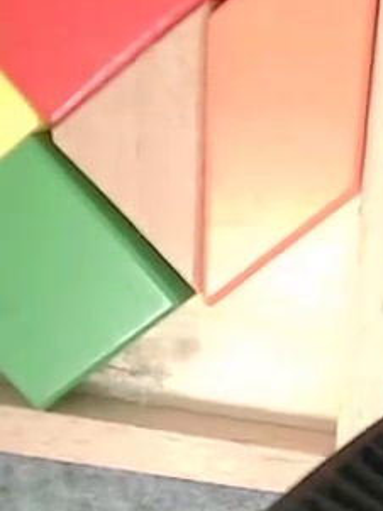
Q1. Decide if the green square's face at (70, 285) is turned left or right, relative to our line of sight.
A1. Left

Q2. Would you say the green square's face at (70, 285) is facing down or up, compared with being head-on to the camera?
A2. Down

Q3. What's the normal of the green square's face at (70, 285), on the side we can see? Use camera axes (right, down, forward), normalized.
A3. x=-0.45, y=0.25, z=-0.86

